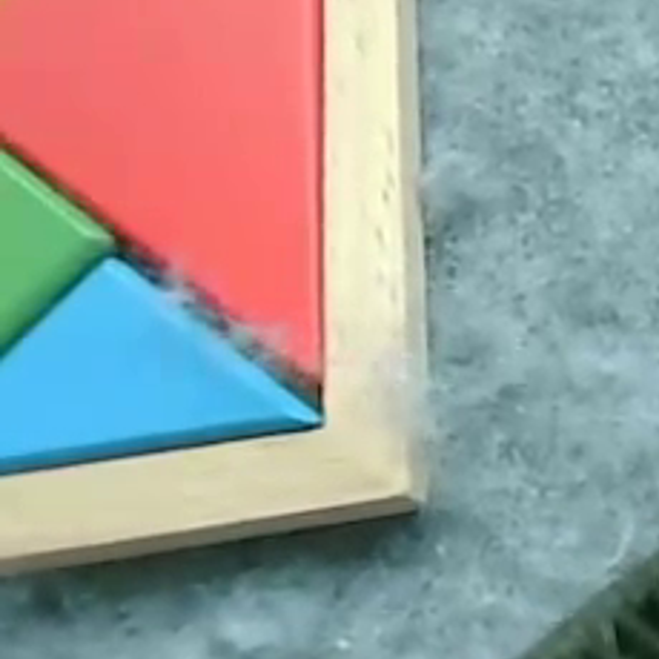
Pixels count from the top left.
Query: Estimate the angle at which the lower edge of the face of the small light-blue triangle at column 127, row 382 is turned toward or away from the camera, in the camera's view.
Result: 19 degrees toward the camera
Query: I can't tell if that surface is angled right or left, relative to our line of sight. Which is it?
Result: left
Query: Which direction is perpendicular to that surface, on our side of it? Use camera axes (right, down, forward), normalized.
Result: (-0.34, -0.32, -0.89)
